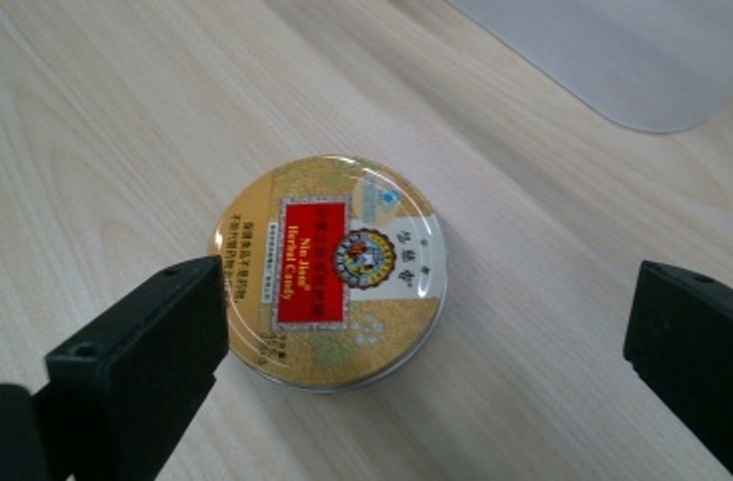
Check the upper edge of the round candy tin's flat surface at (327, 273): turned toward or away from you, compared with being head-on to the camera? Away
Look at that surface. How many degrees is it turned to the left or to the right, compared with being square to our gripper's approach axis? 4 degrees left
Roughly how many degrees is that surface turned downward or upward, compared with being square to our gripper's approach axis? 41 degrees up
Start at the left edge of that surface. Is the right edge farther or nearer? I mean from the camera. Nearer
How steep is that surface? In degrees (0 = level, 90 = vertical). 0 degrees
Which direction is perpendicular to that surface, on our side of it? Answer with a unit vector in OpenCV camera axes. x=-0.08, y=-0.39, z=-0.92
